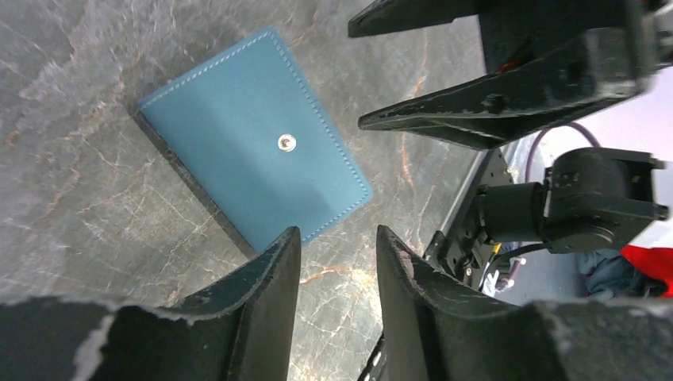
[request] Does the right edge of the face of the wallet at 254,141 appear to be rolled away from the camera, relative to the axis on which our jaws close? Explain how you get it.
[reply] Normal (right, down, forward): (0.28, 0.17, -0.94)
Line between the fingertips: (1.00, -0.01, -0.01)
Result: yep
